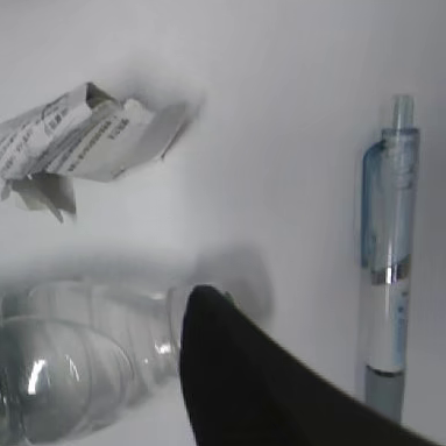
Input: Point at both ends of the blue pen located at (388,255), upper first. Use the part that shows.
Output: (396,96) and (380,418)
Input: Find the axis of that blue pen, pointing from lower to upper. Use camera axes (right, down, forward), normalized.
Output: [0.00, -0.98, -0.19]
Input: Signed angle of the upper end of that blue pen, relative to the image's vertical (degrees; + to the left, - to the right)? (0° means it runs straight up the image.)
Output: -3
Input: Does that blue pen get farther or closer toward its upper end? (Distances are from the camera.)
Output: Closer
